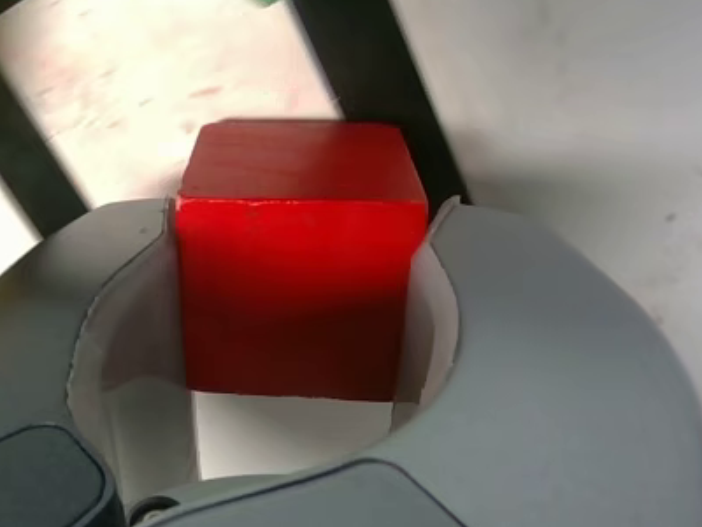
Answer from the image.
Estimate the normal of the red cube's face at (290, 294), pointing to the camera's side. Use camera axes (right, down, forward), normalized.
[0.04, 0.45, -0.89]

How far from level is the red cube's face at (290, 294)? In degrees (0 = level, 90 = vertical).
2°

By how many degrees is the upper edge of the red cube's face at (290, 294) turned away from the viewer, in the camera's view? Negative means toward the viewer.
-30

